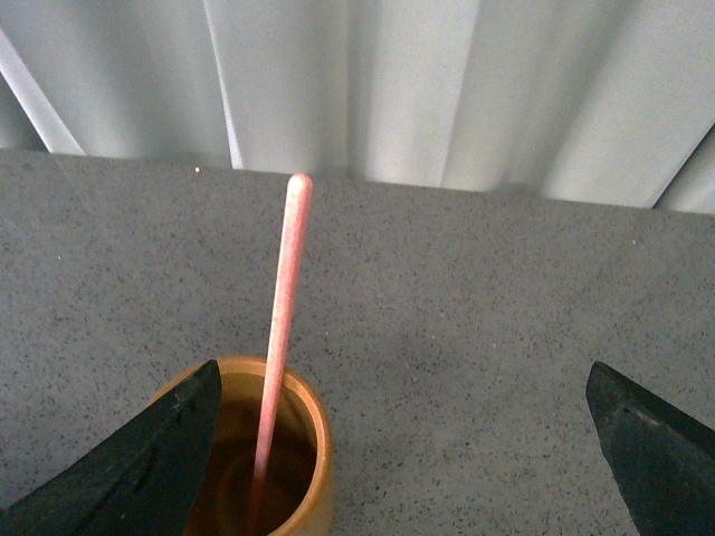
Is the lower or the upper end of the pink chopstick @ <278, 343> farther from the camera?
lower
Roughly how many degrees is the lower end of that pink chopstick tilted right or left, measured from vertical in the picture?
left by 8°
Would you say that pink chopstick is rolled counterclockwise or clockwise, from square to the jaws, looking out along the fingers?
clockwise
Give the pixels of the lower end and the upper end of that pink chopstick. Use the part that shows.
<250, 535> and <304, 174>
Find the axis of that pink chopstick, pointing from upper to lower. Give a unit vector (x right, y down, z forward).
x=-0.20, y=0.89, z=0.41
